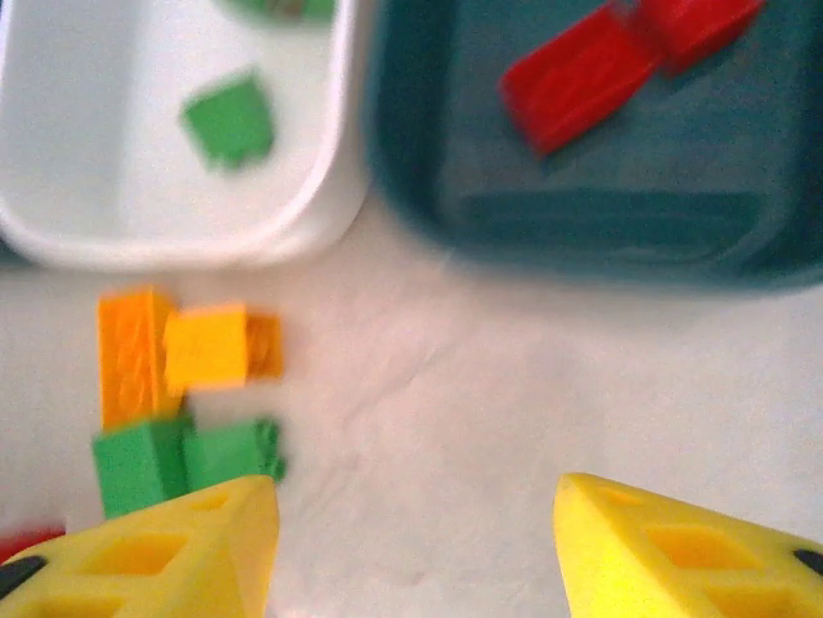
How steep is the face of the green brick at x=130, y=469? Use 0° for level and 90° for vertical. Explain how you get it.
Normal (right, down, forward): [-0.21, -0.12, -0.97]
Up: [-0.24, -0.09, -0.97]
Result: 3 degrees
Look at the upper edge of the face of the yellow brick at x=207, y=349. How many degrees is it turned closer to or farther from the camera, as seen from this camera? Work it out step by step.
Normal (right, down, forward): [-0.24, -0.12, -0.96]
Result: Farther by 3 degrees
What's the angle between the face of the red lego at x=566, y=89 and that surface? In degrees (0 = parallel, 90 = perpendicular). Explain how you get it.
Normal (right, down, forward): [-0.15, 0.03, -0.99]
Other normal: [-0.24, -0.12, -0.96]
Result: 10 degrees
